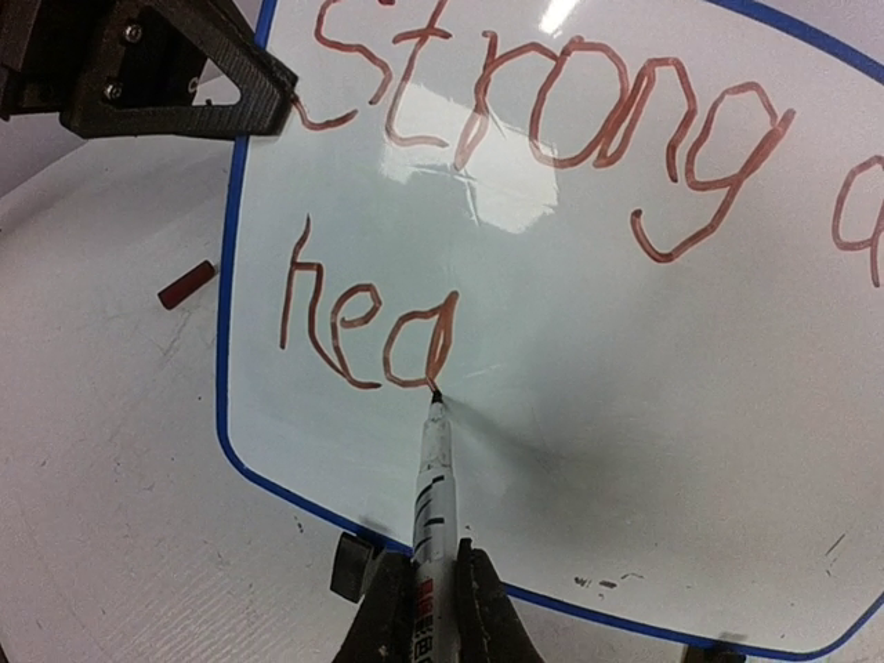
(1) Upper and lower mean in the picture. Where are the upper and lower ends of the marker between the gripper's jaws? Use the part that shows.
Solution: <437, 390> and <434, 662>
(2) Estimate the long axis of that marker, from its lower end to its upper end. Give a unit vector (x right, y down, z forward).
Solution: (-0.01, -0.41, 0.91)
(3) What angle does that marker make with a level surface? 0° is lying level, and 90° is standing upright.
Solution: 28°.
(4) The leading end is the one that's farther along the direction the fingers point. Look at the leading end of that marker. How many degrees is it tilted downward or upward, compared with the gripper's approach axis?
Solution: 2° downward.
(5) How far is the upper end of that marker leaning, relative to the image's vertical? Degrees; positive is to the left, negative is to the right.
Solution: -1
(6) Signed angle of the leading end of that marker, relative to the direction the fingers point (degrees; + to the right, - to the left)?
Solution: 1
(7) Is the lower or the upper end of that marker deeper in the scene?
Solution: The upper end.
